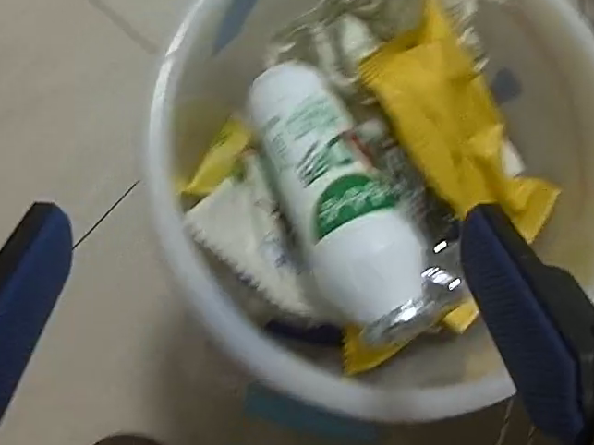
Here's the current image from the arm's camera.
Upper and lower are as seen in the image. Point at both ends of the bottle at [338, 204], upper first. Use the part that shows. [272, 66] and [403, 340]
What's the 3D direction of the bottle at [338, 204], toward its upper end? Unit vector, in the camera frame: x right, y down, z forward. x=-0.37, y=-0.86, z=0.35
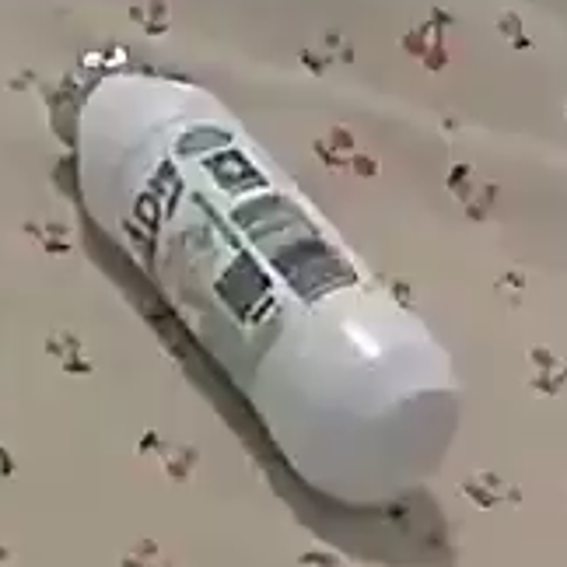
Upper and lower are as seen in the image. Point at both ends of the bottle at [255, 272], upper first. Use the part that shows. [77, 65] and [426, 485]
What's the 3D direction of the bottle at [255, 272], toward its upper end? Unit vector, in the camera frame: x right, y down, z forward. x=-0.56, y=-0.64, z=0.53
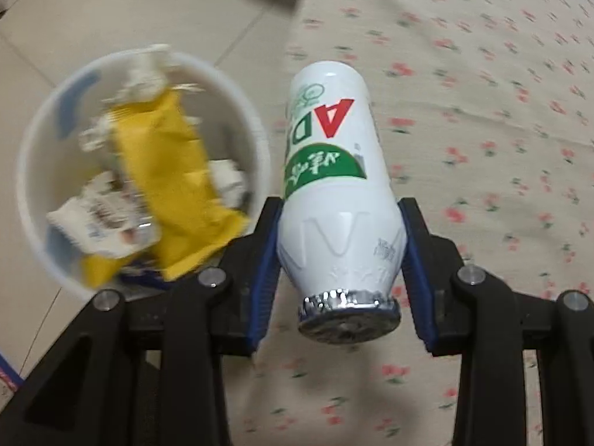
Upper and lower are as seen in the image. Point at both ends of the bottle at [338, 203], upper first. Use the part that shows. [325, 61] and [351, 343]
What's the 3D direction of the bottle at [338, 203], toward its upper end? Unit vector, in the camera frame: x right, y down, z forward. x=0.00, y=-0.87, z=0.50
